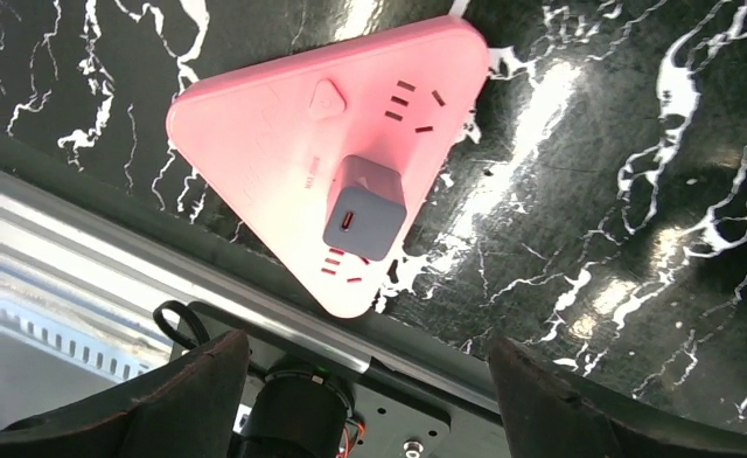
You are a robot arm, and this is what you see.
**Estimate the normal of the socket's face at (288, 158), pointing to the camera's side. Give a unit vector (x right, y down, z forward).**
[0.03, 0.50, -0.87]

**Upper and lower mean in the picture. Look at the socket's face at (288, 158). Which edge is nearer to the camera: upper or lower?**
upper

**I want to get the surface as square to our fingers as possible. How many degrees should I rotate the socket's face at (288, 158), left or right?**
turn it left by 2°

